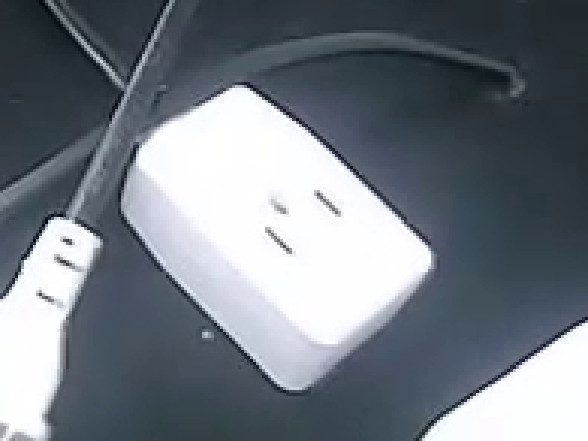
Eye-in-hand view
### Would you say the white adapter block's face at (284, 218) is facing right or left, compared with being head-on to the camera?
Right

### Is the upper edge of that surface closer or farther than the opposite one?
Farther

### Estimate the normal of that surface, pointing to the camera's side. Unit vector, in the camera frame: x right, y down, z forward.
[0.27, -0.53, -0.80]

